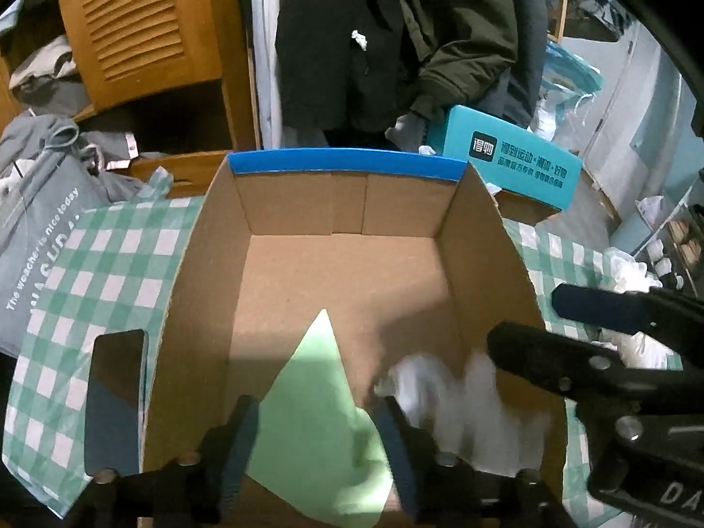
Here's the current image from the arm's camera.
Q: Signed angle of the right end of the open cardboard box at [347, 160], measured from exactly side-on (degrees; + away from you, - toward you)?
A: 2
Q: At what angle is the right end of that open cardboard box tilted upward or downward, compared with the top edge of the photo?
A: 3 deg downward
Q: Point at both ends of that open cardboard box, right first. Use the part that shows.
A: [465, 175] and [227, 164]
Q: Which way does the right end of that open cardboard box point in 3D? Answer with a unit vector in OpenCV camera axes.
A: (1.00, 0.04, 0.06)
